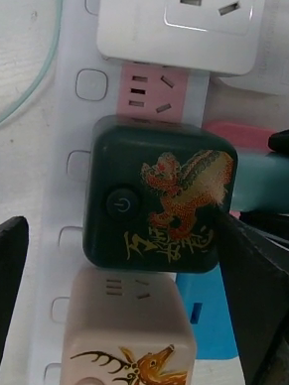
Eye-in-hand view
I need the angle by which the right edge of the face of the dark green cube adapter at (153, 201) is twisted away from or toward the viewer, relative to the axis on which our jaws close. Away from the viewer by 4 degrees.
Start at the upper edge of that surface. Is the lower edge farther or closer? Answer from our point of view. Farther.
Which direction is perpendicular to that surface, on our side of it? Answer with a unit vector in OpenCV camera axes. [0.09, 0.25, -0.96]
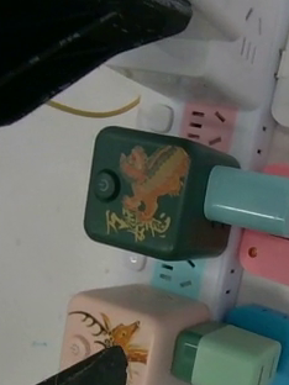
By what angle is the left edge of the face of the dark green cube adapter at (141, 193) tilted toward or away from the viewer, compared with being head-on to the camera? Away from the viewer by 33 degrees.
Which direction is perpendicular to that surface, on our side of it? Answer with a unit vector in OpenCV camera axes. [-0.54, -0.10, -0.84]
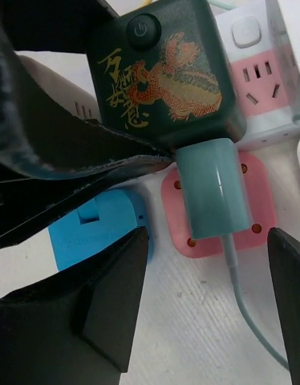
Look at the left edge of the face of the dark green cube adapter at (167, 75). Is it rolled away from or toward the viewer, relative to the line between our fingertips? Away from the viewer.
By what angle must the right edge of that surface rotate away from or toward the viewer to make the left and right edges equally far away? Turn it away from the viewer by 19 degrees.
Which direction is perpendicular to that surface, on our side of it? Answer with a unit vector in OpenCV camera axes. [-0.37, -0.02, -0.93]
